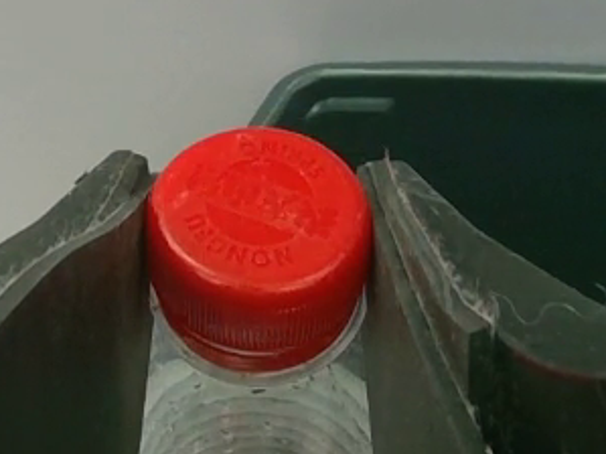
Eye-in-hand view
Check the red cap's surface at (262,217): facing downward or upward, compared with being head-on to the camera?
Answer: Up
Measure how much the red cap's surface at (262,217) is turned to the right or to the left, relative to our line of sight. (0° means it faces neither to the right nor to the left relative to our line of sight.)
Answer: 3° right
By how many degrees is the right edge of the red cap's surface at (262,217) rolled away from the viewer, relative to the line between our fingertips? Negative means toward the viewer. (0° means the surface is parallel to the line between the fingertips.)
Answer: 3
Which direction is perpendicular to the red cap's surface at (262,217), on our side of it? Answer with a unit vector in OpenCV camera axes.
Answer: [0.07, -0.54, -0.84]
